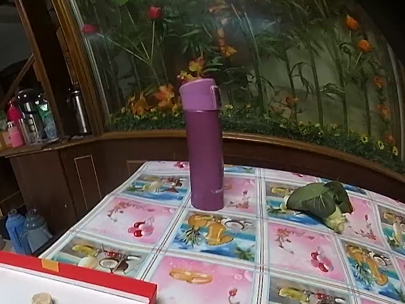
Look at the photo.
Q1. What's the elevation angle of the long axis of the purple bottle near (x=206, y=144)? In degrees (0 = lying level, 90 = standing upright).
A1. 87°

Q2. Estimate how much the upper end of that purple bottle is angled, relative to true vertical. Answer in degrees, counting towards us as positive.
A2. 2

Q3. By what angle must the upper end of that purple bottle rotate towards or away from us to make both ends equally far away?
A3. Turn it away from us by 14°

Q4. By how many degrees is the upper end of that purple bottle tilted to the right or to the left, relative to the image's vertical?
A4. To the left by 5°

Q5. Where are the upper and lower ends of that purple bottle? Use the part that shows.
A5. (x=197, y=78) and (x=208, y=210)

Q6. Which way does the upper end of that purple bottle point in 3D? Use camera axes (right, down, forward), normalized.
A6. x=-0.03, y=-0.97, z=-0.25

